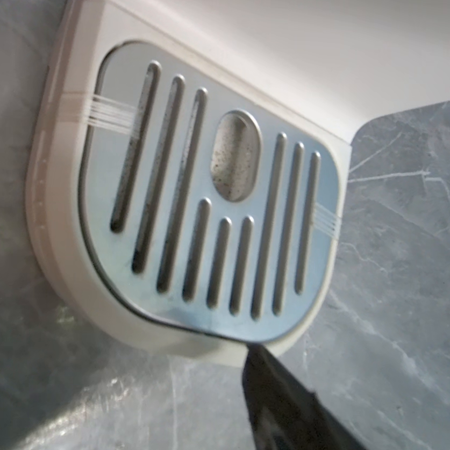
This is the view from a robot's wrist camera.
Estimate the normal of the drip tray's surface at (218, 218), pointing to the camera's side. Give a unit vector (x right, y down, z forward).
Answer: [0.67, 0.08, -0.74]
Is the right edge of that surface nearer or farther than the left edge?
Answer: farther
